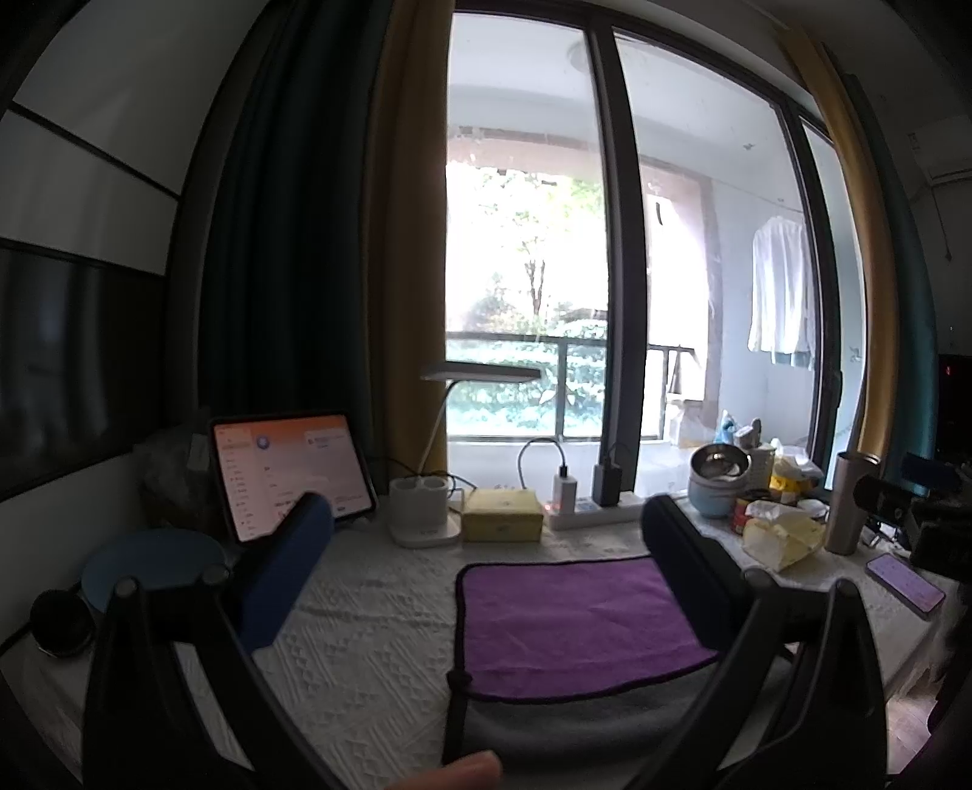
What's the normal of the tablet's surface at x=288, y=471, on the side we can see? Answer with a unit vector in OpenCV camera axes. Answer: x=0.75, y=-0.38, z=-0.55
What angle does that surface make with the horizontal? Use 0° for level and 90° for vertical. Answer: 63°
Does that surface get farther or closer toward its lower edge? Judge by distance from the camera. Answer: closer
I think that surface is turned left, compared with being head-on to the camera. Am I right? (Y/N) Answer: N
